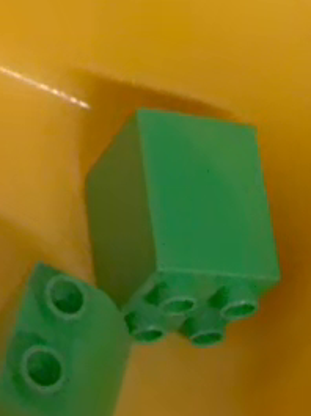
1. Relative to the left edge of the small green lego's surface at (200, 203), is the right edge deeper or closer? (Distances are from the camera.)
Deeper.
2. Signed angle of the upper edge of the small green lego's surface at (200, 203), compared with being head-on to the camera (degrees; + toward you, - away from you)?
-32
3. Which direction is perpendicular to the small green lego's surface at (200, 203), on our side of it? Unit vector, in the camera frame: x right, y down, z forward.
(0.41, -0.47, -0.78)
